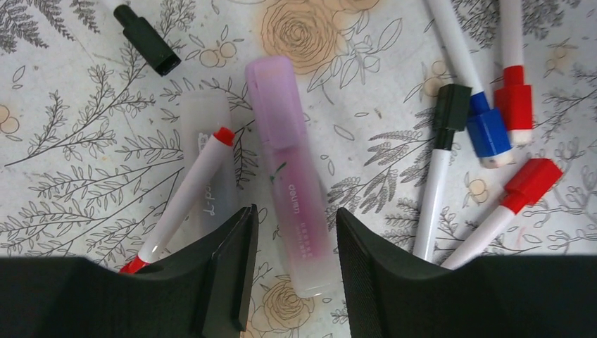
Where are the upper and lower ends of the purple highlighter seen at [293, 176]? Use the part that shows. [268, 57] and [317, 295]
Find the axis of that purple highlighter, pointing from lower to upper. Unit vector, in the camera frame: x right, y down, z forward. (-0.20, -0.98, -0.10)
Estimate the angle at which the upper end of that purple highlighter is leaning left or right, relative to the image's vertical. Left by 11 degrees
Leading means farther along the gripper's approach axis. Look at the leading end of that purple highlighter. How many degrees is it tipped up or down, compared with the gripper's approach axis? Up by 46 degrees
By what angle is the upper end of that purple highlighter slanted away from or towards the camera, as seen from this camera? Towards by 8 degrees
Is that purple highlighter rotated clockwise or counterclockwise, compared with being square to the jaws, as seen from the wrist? Counterclockwise
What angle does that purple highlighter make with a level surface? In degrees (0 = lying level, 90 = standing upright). 5 degrees
